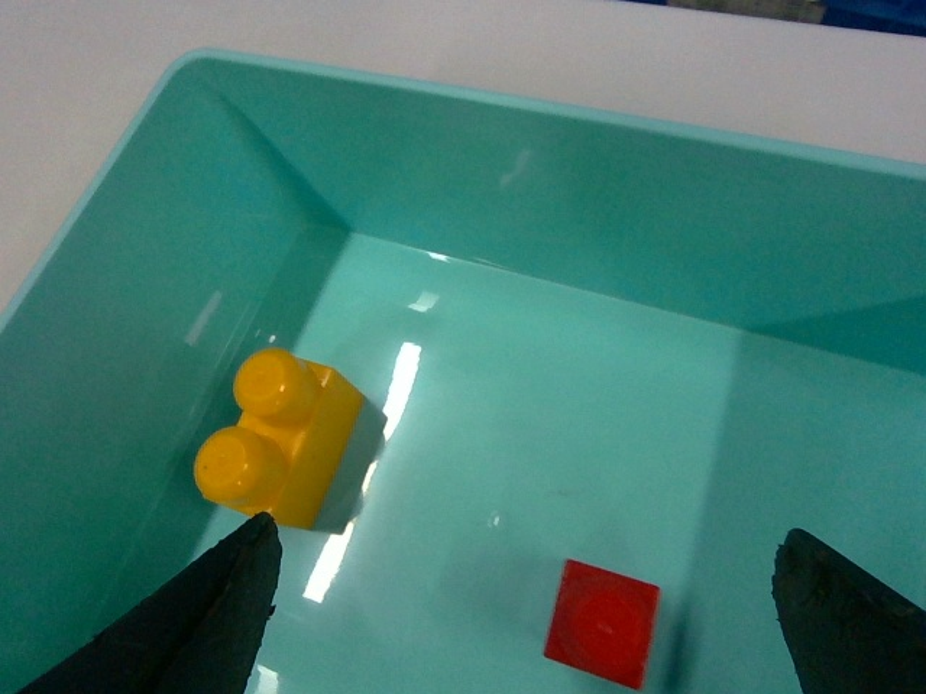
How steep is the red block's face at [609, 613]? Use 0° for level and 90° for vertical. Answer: 12 deg
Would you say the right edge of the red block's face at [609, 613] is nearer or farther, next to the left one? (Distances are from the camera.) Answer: nearer
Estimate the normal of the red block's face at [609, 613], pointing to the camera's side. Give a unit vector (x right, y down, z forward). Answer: (-0.36, -0.42, -0.83)
